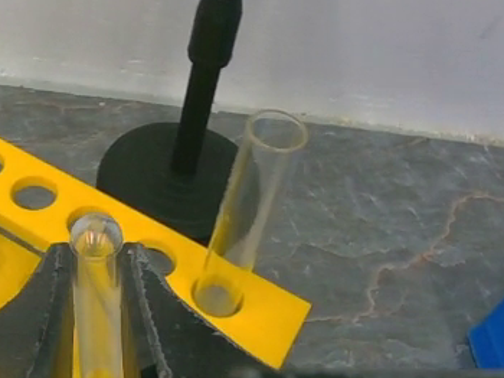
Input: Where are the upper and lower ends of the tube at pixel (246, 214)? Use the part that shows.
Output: (284, 112) and (208, 314)
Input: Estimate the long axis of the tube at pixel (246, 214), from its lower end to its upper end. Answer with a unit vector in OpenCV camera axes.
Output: (0.24, -0.65, -0.72)
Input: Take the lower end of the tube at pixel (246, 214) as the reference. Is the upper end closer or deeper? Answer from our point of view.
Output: closer
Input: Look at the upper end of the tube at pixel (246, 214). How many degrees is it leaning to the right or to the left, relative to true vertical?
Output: 0 deg
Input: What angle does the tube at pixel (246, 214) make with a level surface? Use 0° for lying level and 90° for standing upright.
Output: 87 deg
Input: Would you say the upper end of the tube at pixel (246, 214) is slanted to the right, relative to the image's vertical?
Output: yes
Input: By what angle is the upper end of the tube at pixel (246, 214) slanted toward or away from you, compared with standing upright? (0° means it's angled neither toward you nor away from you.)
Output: 3 deg toward me
